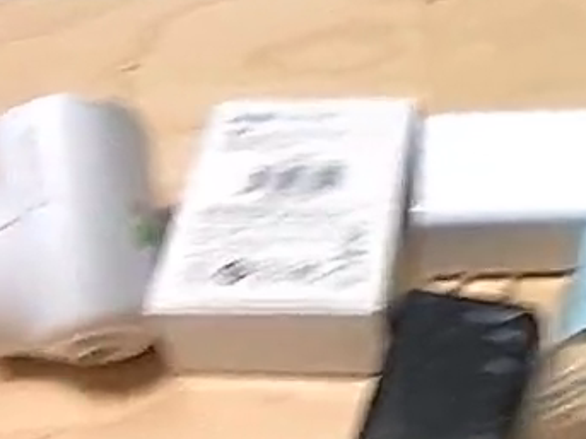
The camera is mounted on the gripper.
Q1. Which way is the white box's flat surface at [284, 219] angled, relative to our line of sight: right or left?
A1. left

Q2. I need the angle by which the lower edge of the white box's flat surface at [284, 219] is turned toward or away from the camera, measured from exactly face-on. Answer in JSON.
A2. {"direction": "toward", "degrees": 45}

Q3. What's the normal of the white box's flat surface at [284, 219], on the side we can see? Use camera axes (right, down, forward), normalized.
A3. x=-0.18, y=-0.70, z=-0.69

